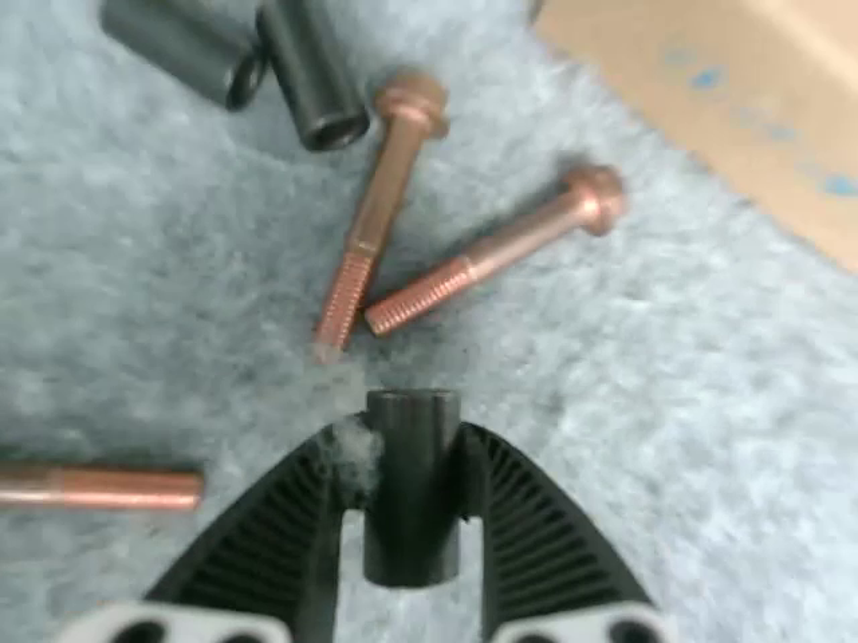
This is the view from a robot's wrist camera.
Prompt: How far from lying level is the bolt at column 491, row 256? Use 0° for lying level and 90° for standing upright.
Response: 4 degrees.

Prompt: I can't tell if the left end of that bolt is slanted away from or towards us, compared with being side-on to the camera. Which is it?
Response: Towards.

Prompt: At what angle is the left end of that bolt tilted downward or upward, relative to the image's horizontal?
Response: Down by 29 degrees.

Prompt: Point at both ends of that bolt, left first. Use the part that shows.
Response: column 368, row 325 and column 621, row 182

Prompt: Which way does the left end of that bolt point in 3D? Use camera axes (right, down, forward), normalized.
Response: (-0.86, 0.49, -0.15)

